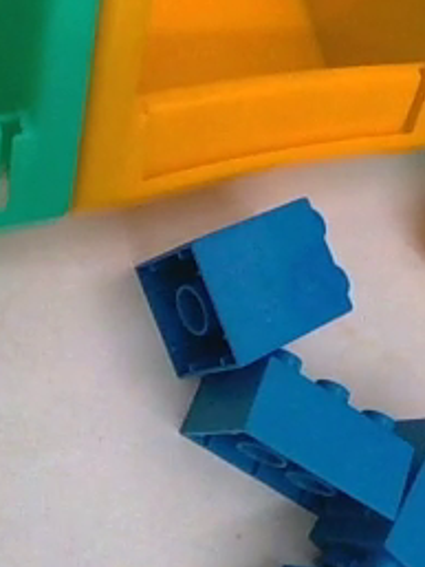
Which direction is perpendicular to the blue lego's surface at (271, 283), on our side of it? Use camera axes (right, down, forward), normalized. [0.49, -0.16, -0.85]
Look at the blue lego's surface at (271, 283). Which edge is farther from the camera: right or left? The right edge
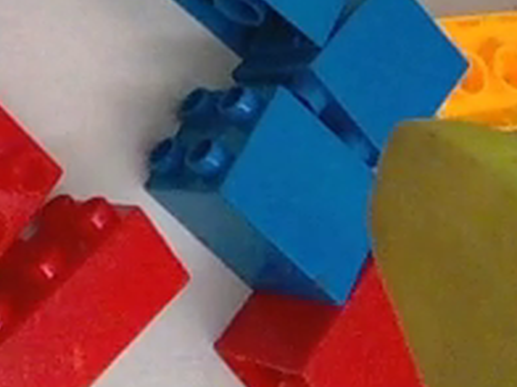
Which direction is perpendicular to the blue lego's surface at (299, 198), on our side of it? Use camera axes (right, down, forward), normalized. [0.59, 0.00, -0.81]
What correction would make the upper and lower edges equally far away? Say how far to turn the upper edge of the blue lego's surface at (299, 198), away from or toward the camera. 0 degrees
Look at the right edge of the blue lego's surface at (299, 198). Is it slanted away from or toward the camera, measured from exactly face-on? Away from the camera
